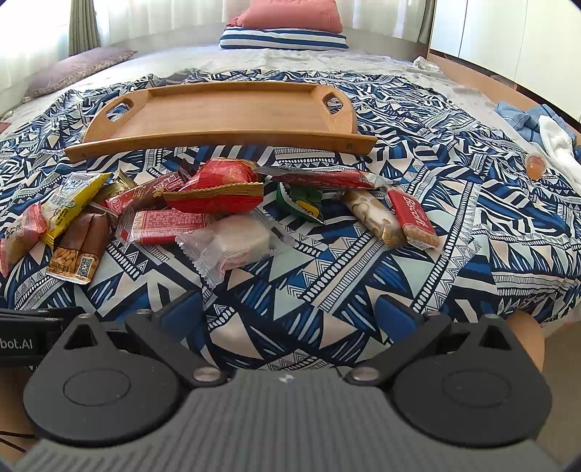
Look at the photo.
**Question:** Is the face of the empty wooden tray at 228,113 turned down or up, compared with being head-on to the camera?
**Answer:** Up

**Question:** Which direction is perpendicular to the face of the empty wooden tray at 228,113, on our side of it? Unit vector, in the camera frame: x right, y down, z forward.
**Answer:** (0.07, -0.70, -0.71)

